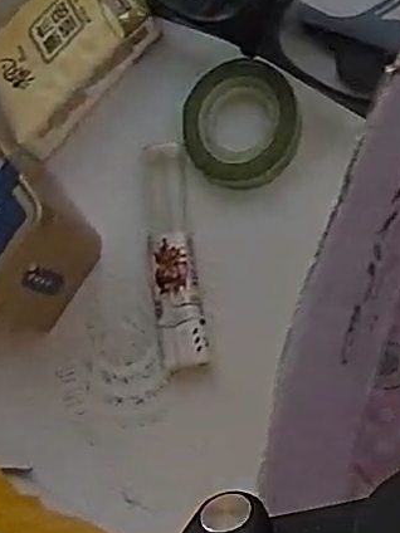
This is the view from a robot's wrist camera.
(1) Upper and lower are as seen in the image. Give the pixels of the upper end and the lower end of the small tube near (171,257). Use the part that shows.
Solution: (159,143) and (191,370)
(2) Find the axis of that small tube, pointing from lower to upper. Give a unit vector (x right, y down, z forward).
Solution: x=-0.14, y=-0.95, z=0.28
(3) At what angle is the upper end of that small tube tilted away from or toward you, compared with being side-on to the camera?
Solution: Away by 18°.
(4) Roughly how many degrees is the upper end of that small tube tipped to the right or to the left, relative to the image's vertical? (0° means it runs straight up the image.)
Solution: Left by 8°.
